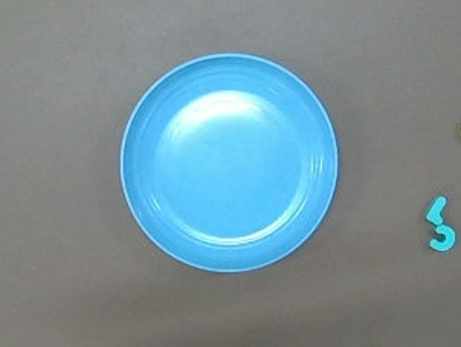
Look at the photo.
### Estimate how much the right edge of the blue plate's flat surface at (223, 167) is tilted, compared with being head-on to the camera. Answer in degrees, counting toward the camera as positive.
-1

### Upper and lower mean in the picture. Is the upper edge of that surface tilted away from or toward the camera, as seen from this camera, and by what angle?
Toward the camera by 4 deg

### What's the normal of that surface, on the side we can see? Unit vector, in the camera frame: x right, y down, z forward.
[0.02, 0.07, -1.00]

